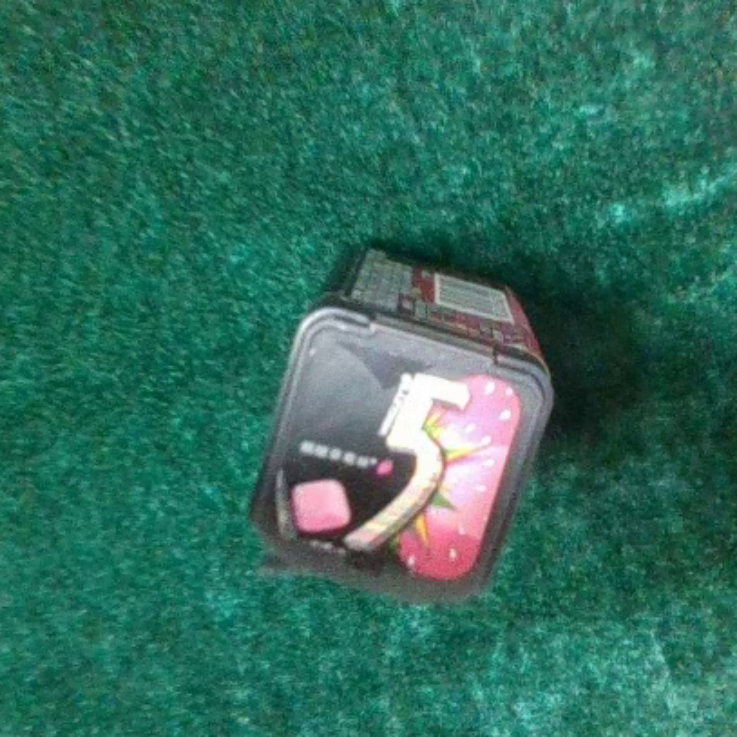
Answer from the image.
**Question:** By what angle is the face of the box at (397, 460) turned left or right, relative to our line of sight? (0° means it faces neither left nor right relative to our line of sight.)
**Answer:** 1° left.

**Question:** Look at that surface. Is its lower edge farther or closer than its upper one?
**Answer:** Farther.

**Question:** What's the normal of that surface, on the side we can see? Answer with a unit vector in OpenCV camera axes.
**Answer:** [-0.04, 0.19, -0.98]

